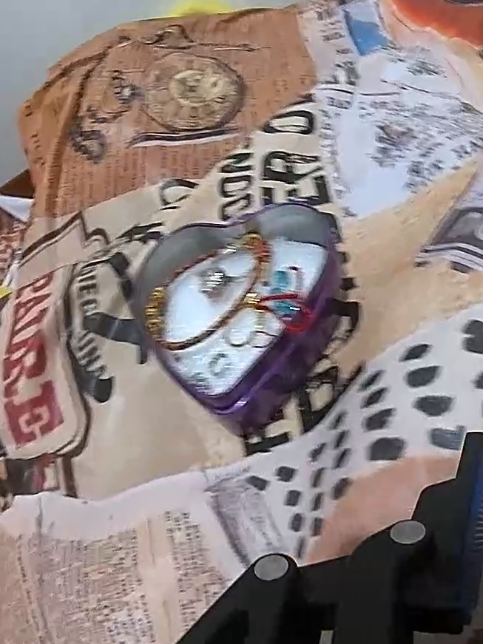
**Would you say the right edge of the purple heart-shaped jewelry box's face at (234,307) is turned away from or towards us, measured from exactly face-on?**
Towards.

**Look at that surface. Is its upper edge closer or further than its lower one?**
Further.

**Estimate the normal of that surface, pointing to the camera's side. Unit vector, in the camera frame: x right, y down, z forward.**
x=-0.37, y=-0.56, z=-0.74

